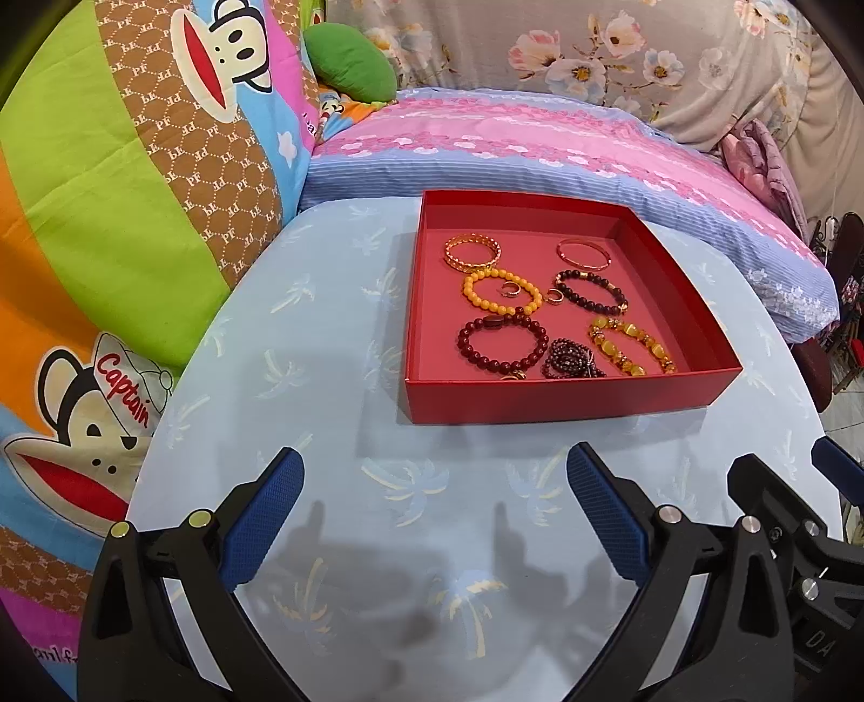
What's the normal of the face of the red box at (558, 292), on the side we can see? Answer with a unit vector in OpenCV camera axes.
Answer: x=-0.02, y=-0.63, z=-0.77
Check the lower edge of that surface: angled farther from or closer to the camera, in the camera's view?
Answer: Closer.
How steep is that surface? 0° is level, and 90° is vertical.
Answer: 0°.
